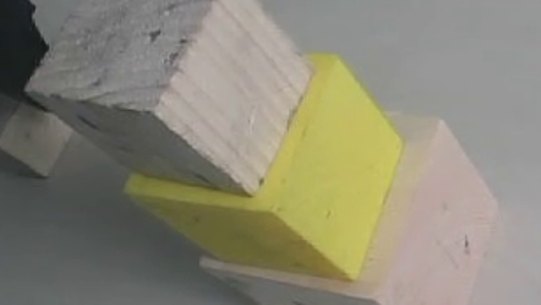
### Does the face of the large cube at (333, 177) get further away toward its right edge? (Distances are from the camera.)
Yes.

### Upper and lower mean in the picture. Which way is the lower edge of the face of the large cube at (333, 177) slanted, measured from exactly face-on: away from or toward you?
Away from me.

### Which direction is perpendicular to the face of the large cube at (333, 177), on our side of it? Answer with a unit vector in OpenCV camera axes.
(0.78, 0.12, -0.61)

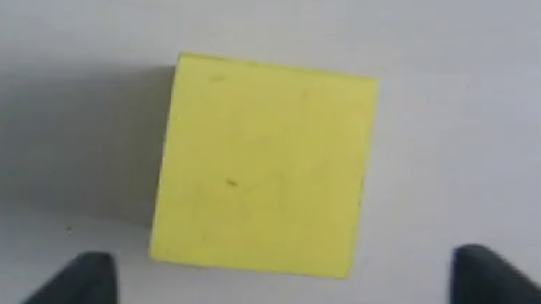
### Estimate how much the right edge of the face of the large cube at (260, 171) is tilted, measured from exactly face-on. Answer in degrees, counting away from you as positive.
7

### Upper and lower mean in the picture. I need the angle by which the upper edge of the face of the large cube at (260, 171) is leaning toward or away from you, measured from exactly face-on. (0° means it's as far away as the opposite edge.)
Toward me by 5°.

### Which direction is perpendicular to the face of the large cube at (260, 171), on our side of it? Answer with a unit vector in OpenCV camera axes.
(0.13, 0.05, -0.99)

